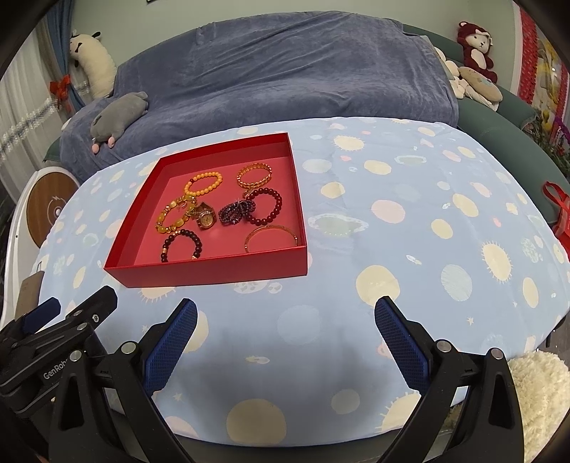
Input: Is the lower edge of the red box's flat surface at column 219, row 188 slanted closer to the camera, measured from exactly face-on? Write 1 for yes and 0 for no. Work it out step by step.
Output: Normal (right, down, forward): x=-0.10, y=-0.64, z=-0.76
Result: 1
